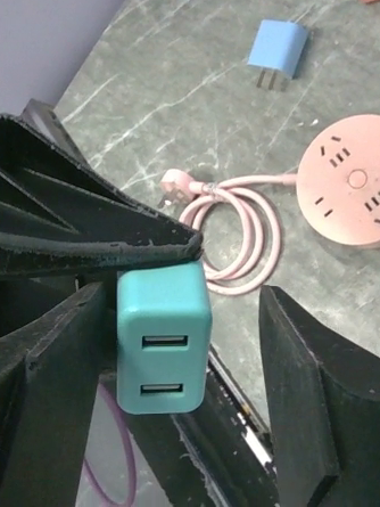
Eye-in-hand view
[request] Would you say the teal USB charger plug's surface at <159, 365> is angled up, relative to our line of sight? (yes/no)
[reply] no
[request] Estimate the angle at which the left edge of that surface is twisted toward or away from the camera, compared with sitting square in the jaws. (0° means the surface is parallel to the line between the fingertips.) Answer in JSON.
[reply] {"direction": "toward", "degrees": 4}
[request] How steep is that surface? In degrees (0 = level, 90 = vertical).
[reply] 51 deg
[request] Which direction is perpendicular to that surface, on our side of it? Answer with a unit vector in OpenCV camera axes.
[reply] x=0.03, y=0.49, z=-0.87
